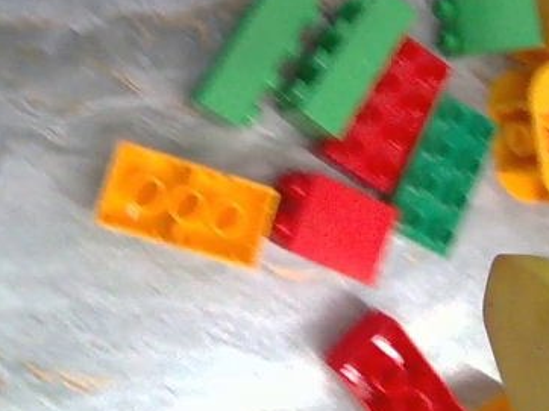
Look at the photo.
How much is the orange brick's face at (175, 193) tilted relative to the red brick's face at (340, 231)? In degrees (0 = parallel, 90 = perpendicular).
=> 1 degree
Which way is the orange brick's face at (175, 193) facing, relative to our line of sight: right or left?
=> right
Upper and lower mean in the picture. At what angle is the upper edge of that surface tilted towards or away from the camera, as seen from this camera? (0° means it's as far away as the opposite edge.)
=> towards the camera by 7 degrees
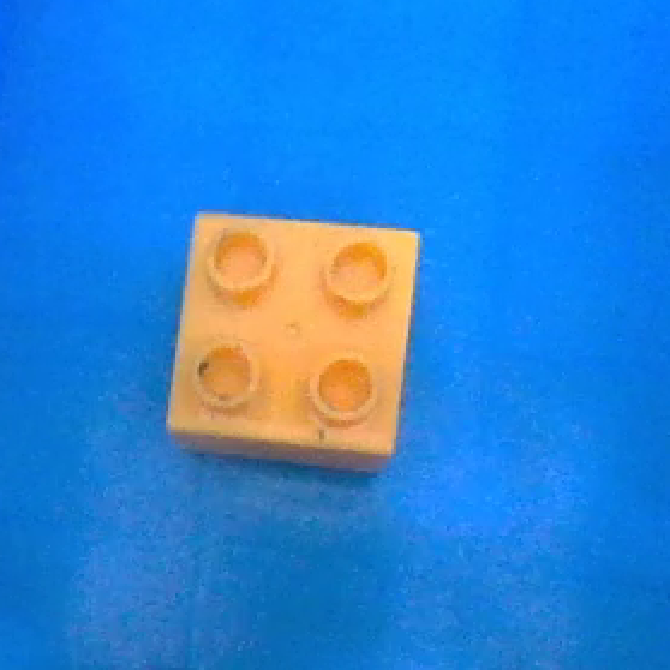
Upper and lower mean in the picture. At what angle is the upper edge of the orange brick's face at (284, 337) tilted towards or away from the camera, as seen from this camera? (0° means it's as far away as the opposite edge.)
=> away from the camera by 16 degrees
